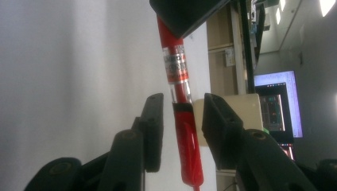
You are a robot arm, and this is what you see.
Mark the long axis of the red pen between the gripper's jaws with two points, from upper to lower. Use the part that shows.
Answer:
(167, 15) and (195, 190)
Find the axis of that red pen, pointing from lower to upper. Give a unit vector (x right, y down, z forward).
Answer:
(-0.16, -0.97, -0.17)
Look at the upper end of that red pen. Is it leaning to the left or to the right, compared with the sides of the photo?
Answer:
left
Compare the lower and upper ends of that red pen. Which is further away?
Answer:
lower
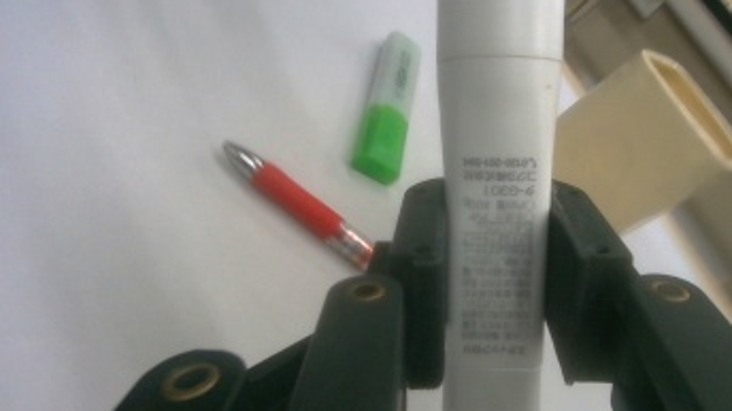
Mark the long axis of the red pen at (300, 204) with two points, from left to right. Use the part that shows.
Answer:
(224, 143) and (370, 259)
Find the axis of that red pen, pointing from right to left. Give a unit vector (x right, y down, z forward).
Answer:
(-0.76, -0.64, -0.09)
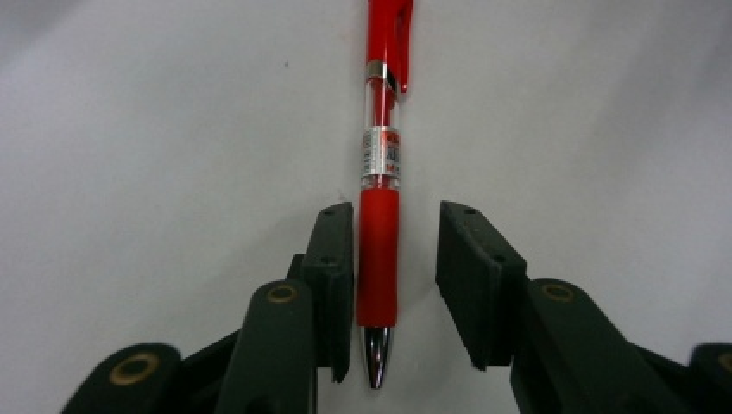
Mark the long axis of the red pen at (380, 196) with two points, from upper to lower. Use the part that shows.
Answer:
(387, 0) and (373, 387)
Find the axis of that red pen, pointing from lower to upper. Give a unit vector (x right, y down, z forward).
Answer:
(0.04, -0.97, 0.26)
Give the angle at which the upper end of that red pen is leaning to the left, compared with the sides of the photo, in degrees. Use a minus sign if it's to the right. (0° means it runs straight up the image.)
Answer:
-2
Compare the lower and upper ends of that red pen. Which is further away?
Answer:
upper
